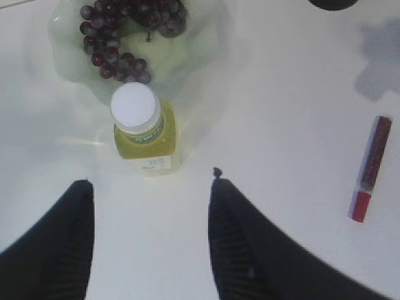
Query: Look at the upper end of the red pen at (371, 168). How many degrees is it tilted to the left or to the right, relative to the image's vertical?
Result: 16° to the right.
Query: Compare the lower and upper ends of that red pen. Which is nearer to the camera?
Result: The lower end.
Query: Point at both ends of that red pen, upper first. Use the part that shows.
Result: (386, 117) and (357, 220)
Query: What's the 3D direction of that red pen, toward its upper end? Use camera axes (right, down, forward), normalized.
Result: x=0.36, y=-0.92, z=0.18
